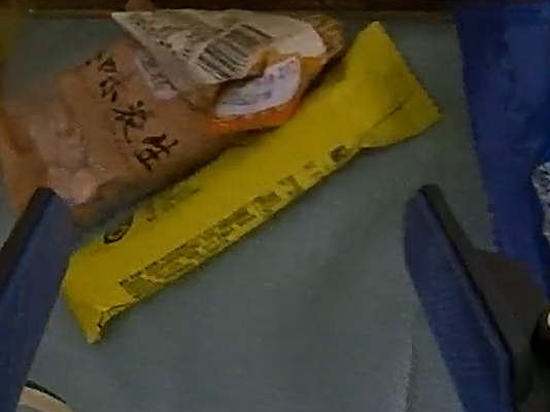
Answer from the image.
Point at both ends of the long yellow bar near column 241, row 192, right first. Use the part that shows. column 415, row 68 and column 62, row 307
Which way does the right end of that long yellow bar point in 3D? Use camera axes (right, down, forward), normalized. (0.82, -0.57, -0.06)
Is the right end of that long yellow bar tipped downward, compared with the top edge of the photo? no
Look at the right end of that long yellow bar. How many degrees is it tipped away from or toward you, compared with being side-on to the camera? 6° toward me
